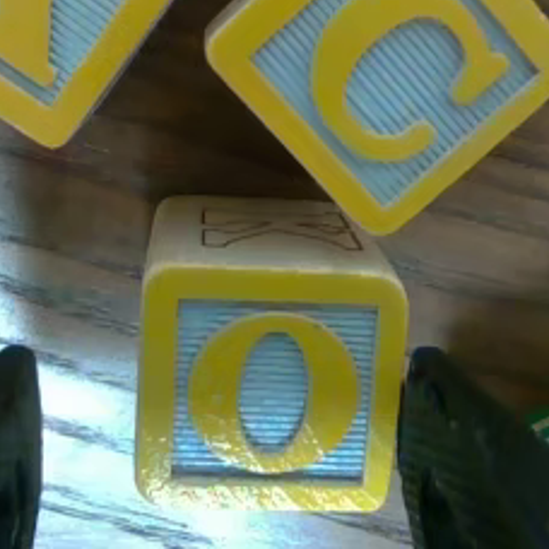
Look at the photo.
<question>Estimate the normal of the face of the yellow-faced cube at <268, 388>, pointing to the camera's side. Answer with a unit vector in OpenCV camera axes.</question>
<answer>(0.09, 0.29, -0.95)</answer>
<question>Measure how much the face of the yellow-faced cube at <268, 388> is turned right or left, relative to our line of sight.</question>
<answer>5° right</answer>
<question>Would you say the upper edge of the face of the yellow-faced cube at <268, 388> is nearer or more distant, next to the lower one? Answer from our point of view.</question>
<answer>nearer</answer>
